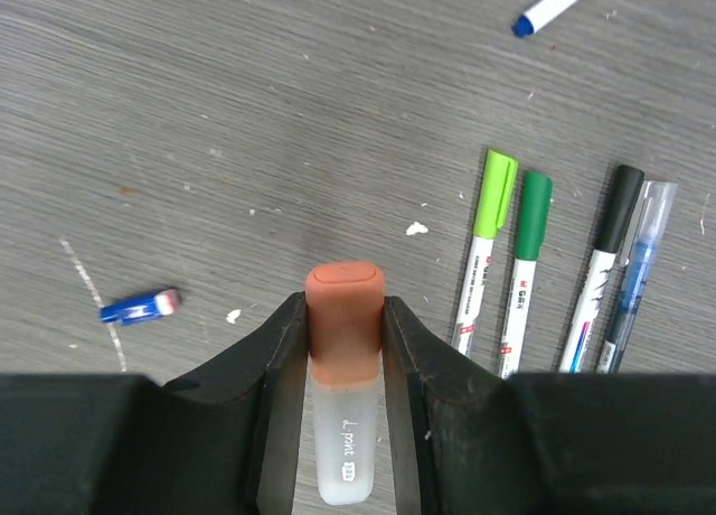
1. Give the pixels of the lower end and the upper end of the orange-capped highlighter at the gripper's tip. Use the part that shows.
[349, 504] and [341, 261]
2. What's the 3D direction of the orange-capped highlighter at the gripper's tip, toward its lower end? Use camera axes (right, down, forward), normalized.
[0.01, 0.85, 0.53]
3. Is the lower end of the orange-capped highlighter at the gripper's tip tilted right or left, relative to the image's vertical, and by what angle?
Right by 2°.
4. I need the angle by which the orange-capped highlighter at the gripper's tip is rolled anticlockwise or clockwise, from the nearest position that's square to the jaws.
Anticlockwise by 1°.
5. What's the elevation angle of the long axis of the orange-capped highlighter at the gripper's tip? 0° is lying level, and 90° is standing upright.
18°.
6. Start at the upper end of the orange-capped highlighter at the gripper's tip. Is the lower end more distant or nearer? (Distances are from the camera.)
More distant.
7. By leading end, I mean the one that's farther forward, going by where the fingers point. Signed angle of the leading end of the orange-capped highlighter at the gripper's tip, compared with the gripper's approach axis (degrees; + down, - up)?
-71
